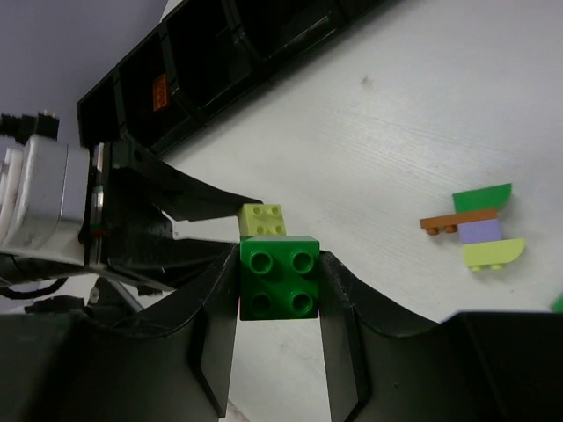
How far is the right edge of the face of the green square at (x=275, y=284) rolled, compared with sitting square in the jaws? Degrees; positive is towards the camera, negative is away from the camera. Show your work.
Normal (right, down, forward): [0.06, 0.02, -1.00]
Line between the fingertips: [1.00, -0.01, -0.01]
Result: -4
